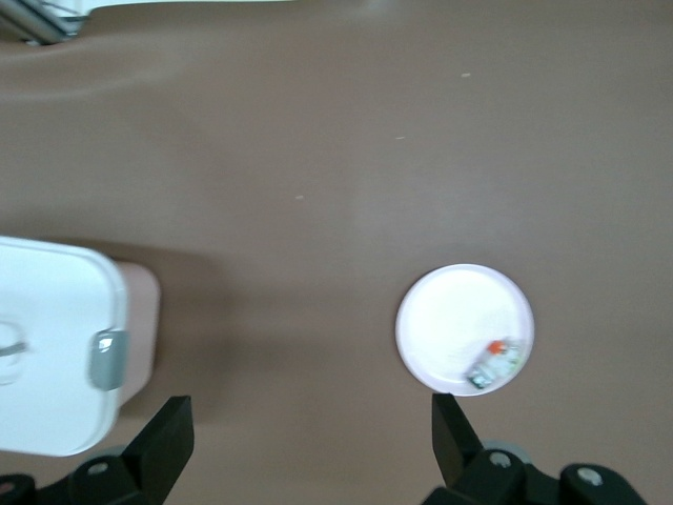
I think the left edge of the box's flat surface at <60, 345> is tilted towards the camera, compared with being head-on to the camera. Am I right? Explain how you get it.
Normal (right, down, forward): (-0.10, 0.01, -1.00)
Result: No.
